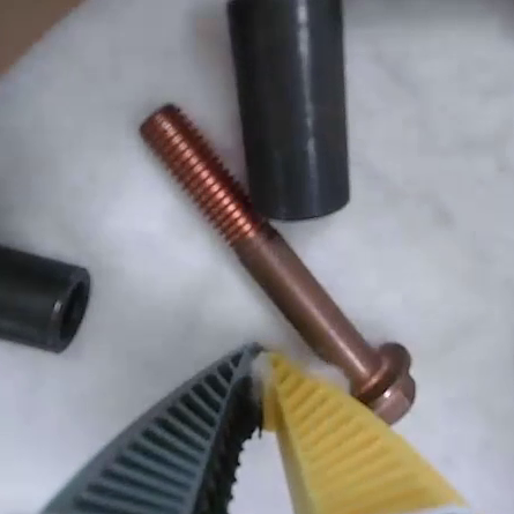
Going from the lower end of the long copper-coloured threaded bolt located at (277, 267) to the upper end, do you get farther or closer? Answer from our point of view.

closer

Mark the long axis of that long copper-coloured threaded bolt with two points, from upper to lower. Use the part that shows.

(147, 118) and (405, 413)

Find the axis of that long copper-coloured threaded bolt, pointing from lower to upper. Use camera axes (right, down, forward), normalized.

(-0.65, -0.74, -0.17)

